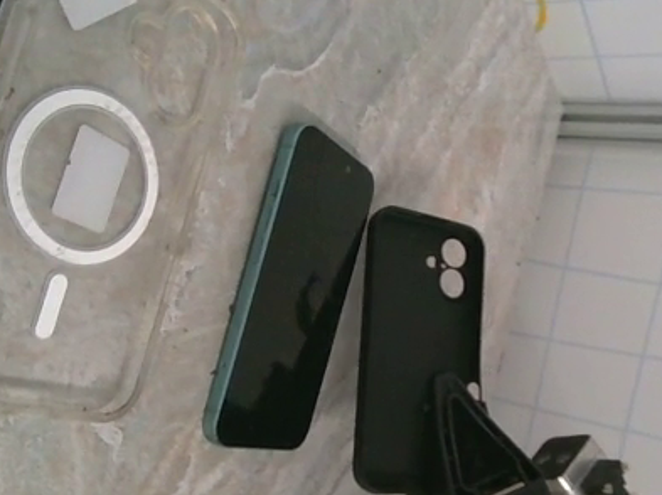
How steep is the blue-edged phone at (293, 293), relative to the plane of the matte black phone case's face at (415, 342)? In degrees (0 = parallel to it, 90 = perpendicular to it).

9 degrees

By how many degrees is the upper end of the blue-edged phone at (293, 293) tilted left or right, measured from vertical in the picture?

15 degrees right

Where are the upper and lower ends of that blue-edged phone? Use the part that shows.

(336, 133) and (251, 451)

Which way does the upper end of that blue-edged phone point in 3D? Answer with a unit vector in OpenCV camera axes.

[0.26, -0.95, 0.16]

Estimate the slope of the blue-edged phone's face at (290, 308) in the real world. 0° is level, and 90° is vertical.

1 degree

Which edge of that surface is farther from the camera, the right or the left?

right

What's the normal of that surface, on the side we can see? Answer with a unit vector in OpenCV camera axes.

[0.81, 0.13, -0.57]

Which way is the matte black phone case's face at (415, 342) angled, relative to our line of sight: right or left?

right

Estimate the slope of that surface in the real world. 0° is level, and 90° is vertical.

31 degrees

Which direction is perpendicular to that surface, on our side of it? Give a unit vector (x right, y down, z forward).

[0.49, -0.18, -0.85]

